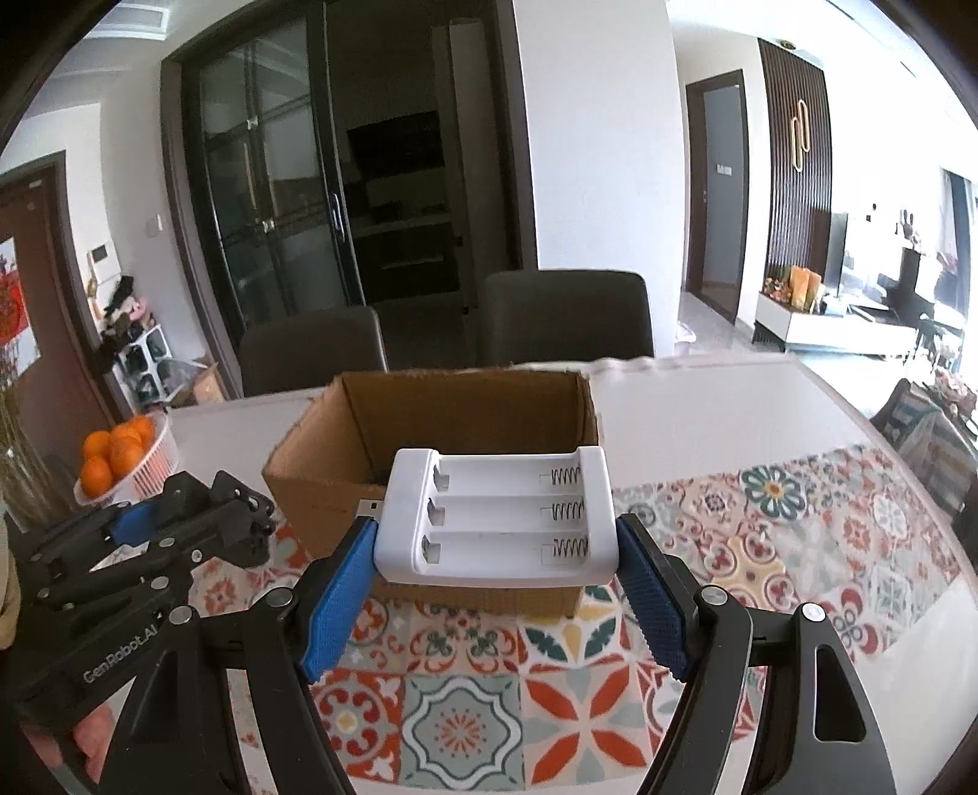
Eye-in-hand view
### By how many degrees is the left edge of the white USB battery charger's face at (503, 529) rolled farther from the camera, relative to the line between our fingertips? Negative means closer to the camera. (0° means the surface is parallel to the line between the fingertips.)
5

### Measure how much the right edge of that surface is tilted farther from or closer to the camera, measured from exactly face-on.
closer by 4°

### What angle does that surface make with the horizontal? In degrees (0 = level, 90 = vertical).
13°

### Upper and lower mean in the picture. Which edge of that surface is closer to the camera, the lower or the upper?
lower

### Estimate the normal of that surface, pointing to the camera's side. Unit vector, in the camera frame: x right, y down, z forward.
[-0.10, -0.70, -0.71]

